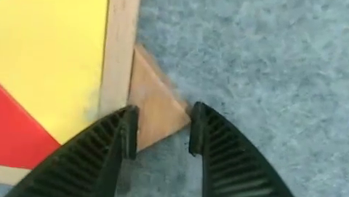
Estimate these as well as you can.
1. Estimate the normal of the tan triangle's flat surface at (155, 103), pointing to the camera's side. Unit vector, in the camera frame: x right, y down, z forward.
(-0.01, 0.50, -0.87)
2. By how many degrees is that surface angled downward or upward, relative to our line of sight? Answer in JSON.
{"direction": "down", "degrees": 31}
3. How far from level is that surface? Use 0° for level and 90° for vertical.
2°.
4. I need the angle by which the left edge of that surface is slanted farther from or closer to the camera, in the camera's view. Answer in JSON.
{"direction": "farther", "degrees": 4}
